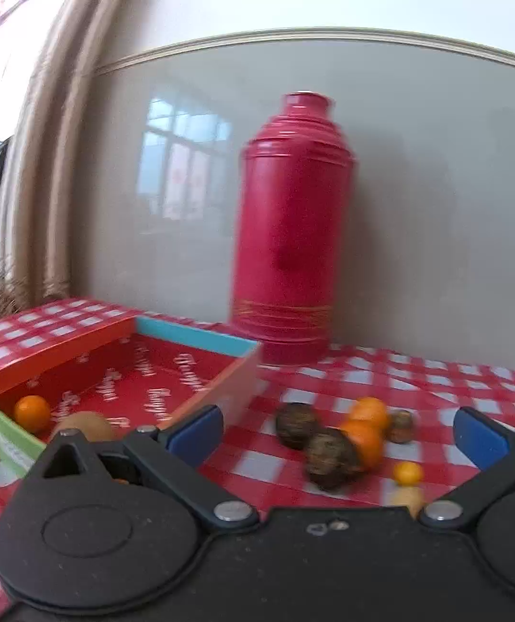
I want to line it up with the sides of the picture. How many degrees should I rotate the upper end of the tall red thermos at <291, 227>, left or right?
turn it left by 7 degrees
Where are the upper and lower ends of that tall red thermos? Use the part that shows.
<310, 91> and <278, 365>
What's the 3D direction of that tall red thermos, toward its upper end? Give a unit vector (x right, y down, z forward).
[0.07, -0.96, -0.28]
